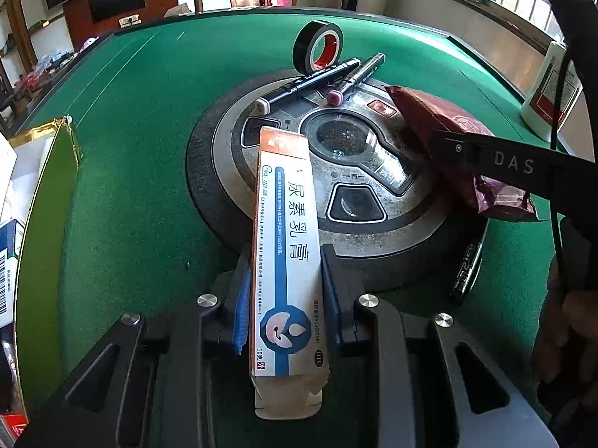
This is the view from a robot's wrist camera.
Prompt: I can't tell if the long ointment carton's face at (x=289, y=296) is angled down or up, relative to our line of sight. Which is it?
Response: Up

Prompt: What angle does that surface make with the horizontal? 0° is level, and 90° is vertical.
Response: 12°

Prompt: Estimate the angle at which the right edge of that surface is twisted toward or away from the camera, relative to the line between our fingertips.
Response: 13° away

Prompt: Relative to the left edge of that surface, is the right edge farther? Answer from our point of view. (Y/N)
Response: Y

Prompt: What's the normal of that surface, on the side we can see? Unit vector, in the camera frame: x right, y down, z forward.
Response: [0.28, -0.45, -0.84]

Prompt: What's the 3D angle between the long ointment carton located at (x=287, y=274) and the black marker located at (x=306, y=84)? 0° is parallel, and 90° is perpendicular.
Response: 49°

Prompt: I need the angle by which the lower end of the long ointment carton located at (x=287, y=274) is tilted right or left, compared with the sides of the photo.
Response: 2° right

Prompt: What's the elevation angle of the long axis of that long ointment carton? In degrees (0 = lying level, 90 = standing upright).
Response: 2°

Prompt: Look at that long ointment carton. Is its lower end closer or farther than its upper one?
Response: Closer

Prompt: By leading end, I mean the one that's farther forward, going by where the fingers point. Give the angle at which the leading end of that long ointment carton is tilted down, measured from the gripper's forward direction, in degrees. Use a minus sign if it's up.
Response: -40

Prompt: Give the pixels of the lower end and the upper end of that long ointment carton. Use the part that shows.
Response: (x=291, y=418) and (x=282, y=126)

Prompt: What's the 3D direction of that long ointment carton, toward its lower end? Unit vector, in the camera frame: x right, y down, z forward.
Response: [0.05, 0.89, -0.45]

